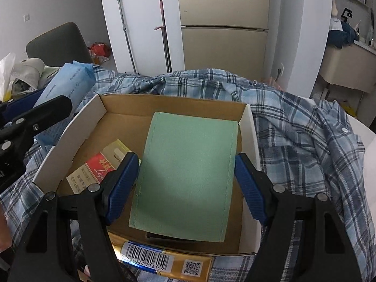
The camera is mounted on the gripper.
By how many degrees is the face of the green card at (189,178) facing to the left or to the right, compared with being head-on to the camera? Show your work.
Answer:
Normal (right, down, forward): [0.00, -0.34, -0.94]
Result: 1° to the right
